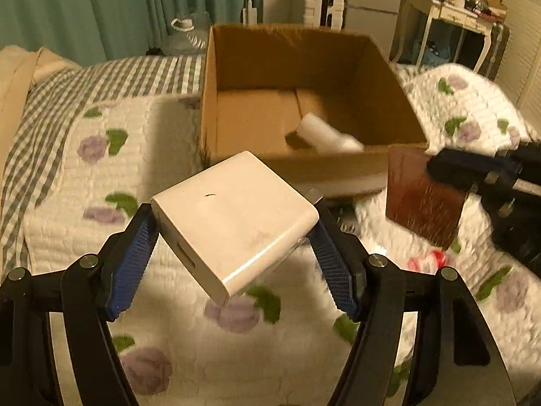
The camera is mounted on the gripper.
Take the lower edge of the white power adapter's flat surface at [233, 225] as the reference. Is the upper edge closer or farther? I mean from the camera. farther
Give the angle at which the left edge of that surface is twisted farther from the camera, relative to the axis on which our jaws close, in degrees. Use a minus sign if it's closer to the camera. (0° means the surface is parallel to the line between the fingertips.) -2
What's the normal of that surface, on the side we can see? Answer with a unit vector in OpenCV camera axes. [0.16, -0.52, -0.84]
